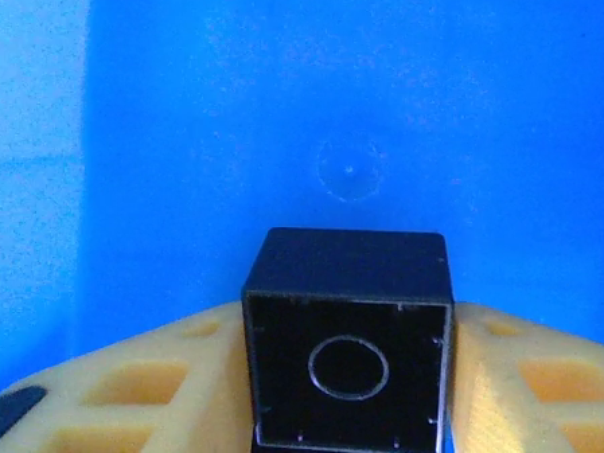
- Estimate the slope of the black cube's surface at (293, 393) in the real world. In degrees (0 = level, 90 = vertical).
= 15 degrees
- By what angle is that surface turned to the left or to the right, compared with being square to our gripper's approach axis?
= Left by 4 degrees
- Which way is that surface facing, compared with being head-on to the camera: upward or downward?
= Down
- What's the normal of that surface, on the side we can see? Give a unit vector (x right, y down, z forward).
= (-0.15, 0.42, -0.89)
